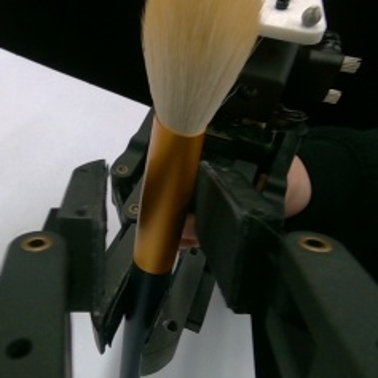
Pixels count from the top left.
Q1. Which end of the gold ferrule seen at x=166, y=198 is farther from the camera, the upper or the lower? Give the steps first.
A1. Ends: lower x=151, y=273; upper x=182, y=122
Axis, upper to lower (right, down, forward): (-0.20, 0.88, 0.42)
Result: lower

